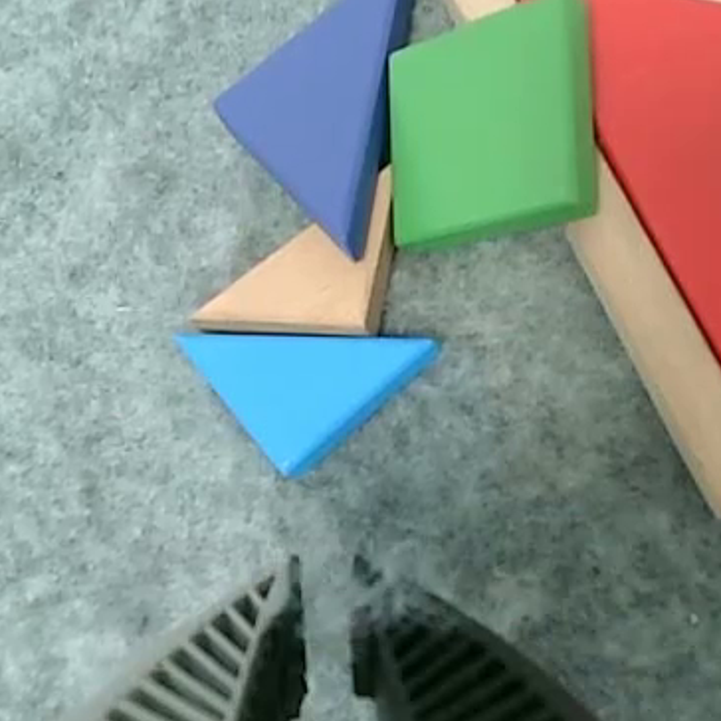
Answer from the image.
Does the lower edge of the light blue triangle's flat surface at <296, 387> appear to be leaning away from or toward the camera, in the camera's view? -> Toward.
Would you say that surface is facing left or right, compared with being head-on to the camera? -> Left.
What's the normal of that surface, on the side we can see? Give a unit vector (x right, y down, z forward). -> x=-0.27, y=-0.28, z=-0.92
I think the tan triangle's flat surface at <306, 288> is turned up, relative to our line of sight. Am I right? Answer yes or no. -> Yes.
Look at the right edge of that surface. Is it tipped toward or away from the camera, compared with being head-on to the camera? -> Toward.
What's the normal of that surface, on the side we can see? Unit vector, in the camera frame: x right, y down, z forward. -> x=-0.37, y=-0.41, z=-0.84
